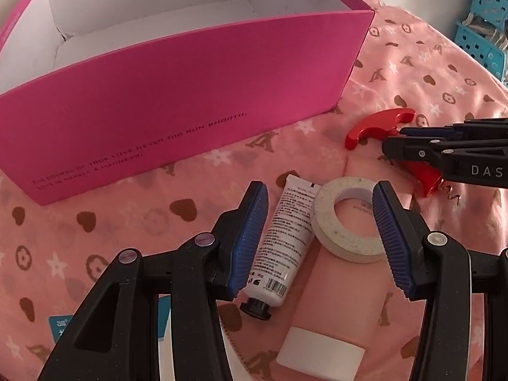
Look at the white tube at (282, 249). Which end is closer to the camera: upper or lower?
the lower end
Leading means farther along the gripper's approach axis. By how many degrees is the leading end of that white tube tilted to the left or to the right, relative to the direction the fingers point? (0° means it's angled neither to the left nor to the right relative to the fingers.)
13° to the right
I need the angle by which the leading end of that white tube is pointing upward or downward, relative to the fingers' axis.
19° upward
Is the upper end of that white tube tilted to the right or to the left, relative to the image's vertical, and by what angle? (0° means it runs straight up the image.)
19° to the right
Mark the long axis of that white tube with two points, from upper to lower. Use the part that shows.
(306, 179) and (258, 318)
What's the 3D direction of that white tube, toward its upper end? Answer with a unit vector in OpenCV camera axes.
[0.37, -0.73, 0.57]
